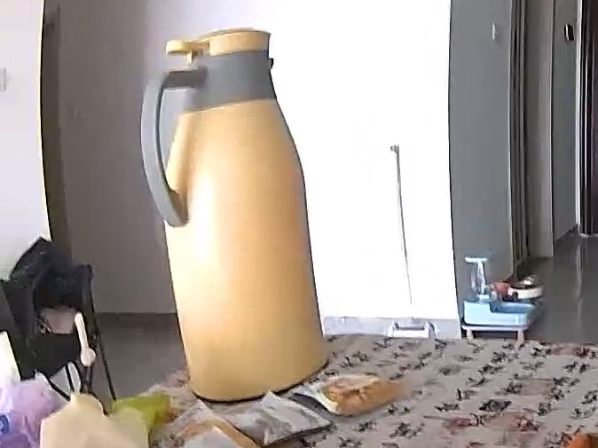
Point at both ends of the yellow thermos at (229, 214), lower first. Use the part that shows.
(271, 394) and (209, 31)
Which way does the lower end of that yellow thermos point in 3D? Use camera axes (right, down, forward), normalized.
[0.21, 0.98, 0.06]
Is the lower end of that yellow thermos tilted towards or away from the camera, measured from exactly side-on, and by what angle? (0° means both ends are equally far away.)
1° away from the camera
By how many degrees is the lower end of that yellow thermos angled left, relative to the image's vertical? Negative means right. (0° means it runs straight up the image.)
-10
